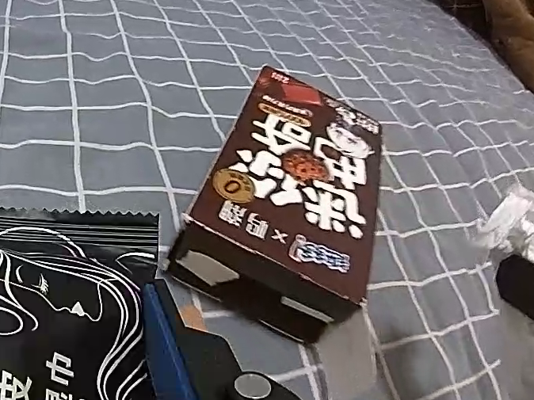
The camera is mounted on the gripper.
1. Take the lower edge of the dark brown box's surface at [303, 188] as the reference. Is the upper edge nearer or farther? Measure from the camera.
Farther.
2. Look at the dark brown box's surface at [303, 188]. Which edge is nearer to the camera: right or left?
Left.
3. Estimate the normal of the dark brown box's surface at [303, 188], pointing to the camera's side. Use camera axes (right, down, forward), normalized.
x=0.39, y=-0.63, z=-0.67
